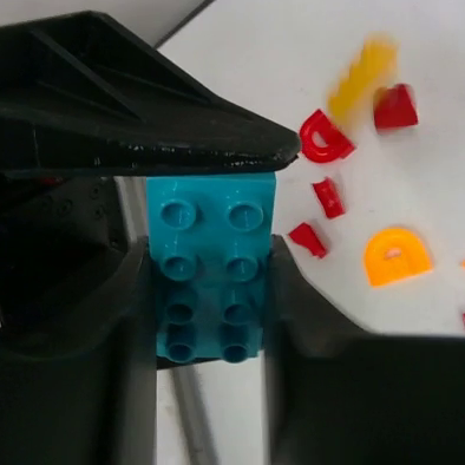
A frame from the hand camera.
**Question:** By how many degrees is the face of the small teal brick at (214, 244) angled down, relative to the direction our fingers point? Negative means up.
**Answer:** -28

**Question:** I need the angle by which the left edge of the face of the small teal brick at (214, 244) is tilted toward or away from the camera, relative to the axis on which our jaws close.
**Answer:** 2° toward the camera

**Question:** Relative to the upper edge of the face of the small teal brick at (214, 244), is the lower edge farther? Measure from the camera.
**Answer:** yes

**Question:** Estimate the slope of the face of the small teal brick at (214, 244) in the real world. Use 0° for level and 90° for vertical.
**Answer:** 54°

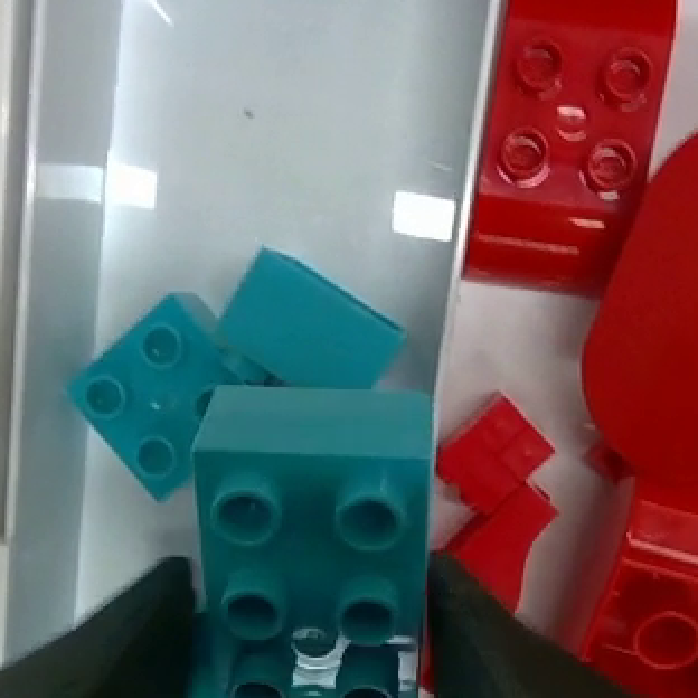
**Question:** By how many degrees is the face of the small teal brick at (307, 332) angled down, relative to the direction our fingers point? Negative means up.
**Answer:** -41

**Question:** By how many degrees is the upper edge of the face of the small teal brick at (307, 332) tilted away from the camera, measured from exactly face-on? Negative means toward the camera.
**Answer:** -1

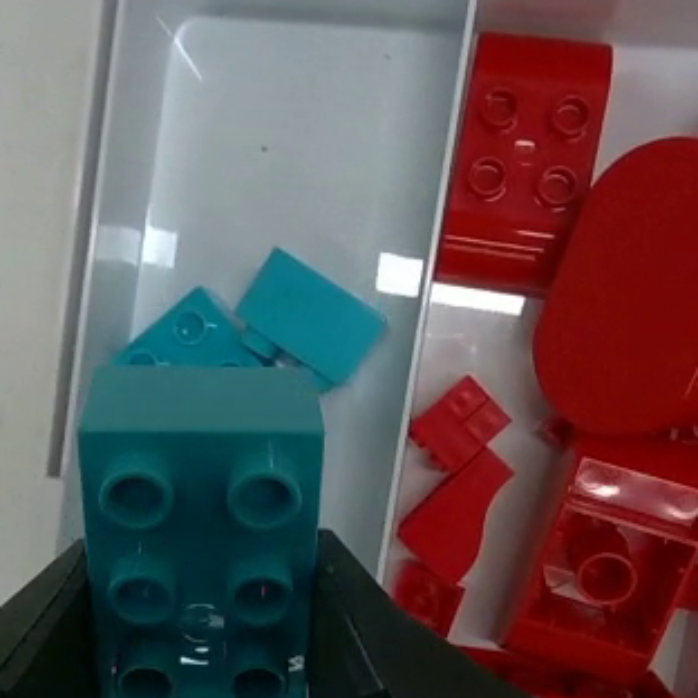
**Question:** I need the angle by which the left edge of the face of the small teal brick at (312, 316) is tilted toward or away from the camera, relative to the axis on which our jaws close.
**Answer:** 9° away from the camera

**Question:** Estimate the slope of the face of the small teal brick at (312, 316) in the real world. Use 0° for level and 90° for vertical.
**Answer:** 4°

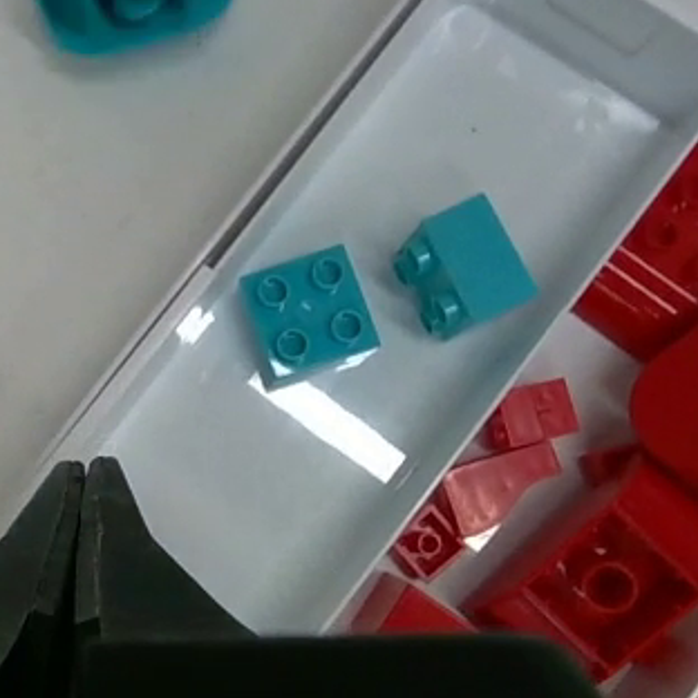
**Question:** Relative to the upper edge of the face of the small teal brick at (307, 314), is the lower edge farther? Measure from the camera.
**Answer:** no

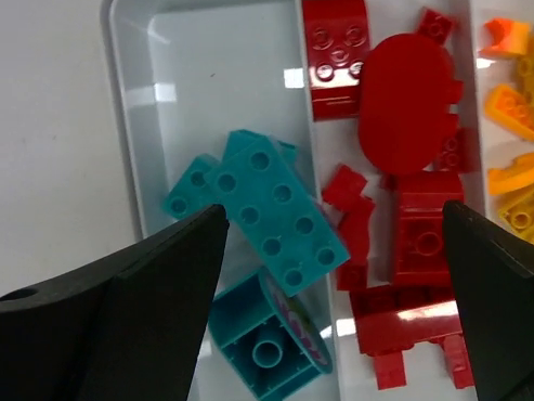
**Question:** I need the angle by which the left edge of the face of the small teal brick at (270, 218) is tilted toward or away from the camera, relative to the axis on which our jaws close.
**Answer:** 0°

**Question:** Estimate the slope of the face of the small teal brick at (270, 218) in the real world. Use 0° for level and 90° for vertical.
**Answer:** 9°

